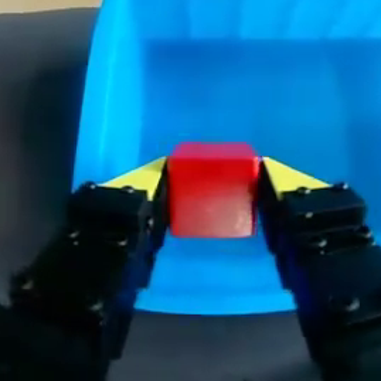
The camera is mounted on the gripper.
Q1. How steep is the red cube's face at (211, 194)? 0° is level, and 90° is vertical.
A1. 22 deg

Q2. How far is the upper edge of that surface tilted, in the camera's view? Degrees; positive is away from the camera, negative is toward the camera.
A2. -21

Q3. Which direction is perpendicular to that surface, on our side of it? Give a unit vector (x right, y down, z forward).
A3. (-0.05, 0.34, -0.94)

